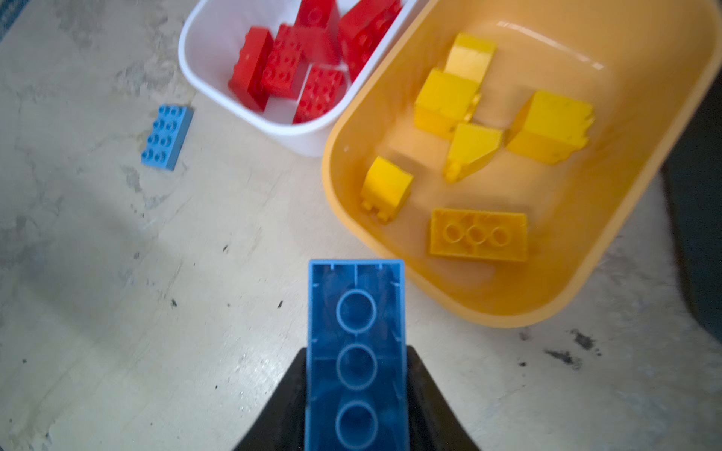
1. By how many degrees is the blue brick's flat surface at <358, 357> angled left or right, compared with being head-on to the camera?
right by 2 degrees
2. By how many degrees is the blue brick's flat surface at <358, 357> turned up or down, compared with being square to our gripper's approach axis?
up by 37 degrees
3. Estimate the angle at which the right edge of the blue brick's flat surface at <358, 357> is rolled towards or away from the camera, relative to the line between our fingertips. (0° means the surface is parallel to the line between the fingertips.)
away from the camera by 1 degree
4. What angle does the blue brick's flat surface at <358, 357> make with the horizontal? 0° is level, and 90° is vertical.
11 degrees
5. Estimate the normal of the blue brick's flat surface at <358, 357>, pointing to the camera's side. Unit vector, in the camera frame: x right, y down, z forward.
x=0.05, y=-0.17, z=-0.98
